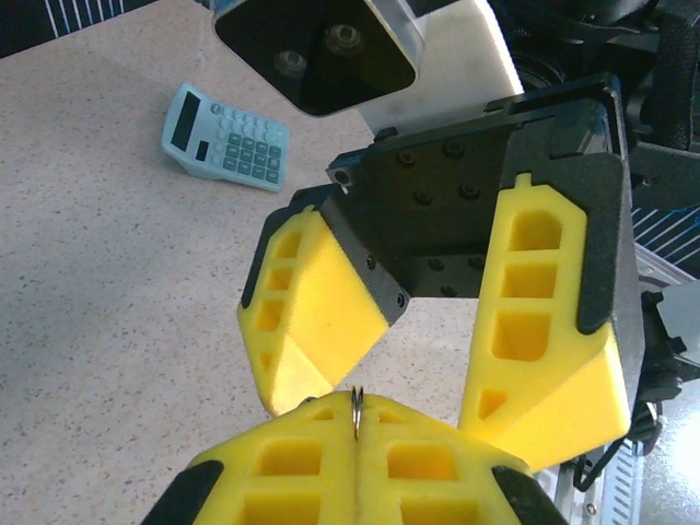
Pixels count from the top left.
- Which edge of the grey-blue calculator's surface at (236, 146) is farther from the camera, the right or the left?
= The right edge.
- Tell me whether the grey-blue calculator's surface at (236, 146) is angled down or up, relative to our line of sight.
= Up.
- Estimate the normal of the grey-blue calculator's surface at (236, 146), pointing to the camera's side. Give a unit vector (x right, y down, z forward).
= x=0.42, y=-0.49, z=-0.77
